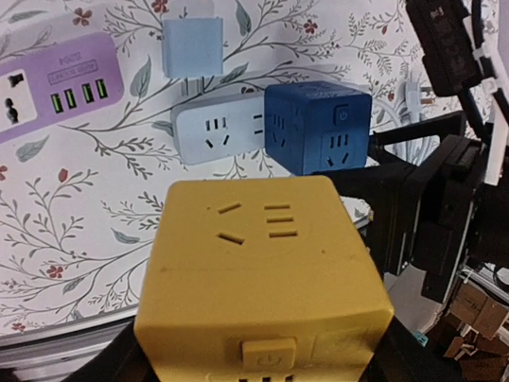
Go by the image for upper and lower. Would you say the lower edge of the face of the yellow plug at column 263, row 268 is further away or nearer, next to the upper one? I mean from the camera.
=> nearer
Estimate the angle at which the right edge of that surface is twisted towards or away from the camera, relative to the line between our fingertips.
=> towards by 1°
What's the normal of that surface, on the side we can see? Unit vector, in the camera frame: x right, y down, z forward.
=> (-0.02, -0.82, -0.57)
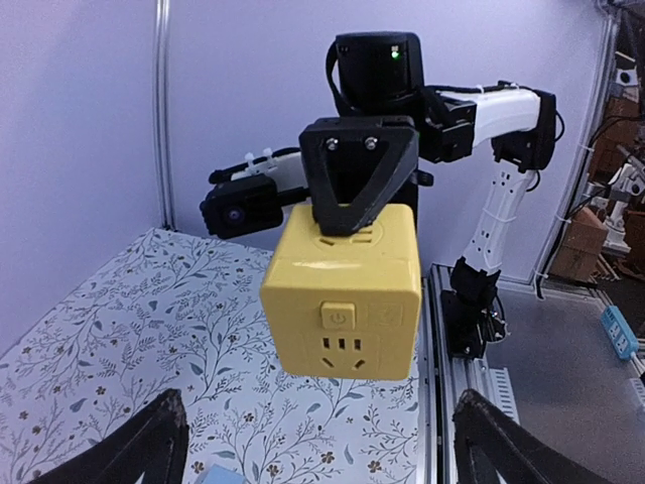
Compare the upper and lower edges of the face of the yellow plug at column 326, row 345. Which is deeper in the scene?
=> lower
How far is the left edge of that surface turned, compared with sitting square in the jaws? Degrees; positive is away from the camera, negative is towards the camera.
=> 9
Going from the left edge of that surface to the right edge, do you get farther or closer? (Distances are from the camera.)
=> closer
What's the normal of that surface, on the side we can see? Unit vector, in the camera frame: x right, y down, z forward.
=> (-0.16, 0.55, -0.82)
